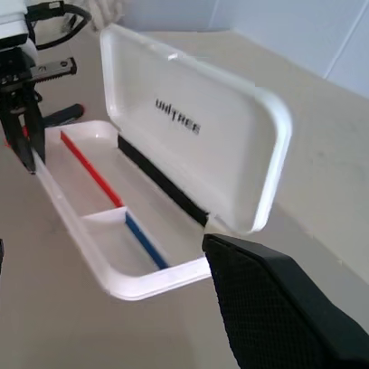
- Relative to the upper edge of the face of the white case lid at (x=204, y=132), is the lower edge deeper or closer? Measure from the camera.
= deeper
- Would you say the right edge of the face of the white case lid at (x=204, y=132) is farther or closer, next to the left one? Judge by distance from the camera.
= closer
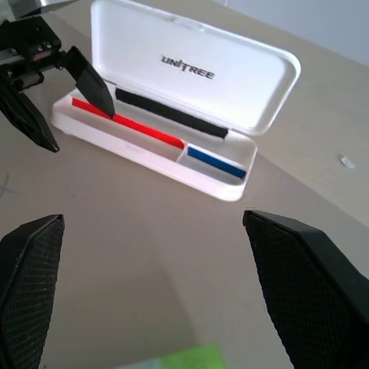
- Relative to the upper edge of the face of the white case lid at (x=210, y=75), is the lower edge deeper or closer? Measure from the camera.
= deeper
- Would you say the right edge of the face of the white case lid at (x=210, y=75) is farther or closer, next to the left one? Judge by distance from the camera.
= closer
